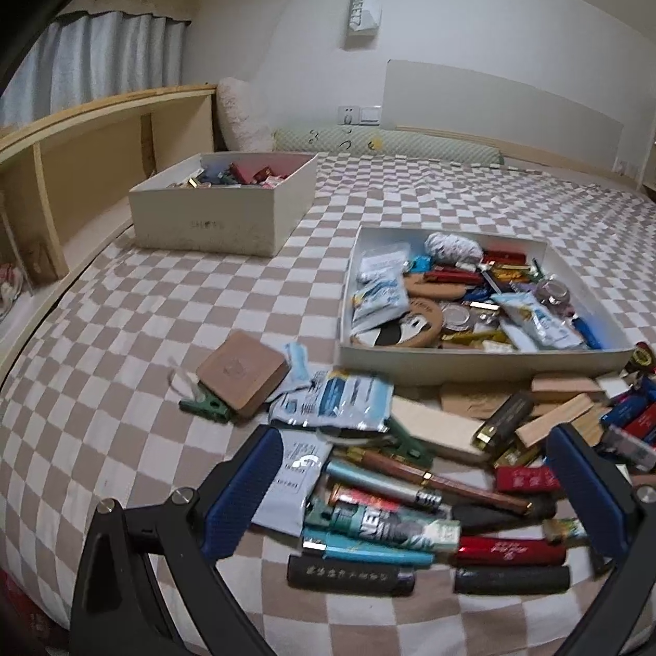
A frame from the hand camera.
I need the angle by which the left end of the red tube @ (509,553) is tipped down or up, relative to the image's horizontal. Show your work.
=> Ends: left (451,548); right (567,552)
Result: 2° up
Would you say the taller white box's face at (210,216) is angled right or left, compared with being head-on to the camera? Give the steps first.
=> Normal (right, down, forward): (-0.18, 0.64, -0.75)
Result: left
